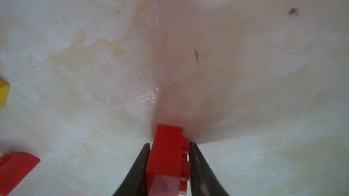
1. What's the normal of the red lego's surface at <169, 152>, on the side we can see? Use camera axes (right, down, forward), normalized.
(0.10, -0.77, -0.62)
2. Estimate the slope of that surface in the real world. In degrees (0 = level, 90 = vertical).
87°.
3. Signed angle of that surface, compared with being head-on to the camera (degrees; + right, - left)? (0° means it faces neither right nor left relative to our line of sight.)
5
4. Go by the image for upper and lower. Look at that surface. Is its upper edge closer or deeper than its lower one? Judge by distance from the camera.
Deeper.
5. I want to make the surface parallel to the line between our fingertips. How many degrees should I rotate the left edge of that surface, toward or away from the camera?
Turn it away from the camera by 4°.
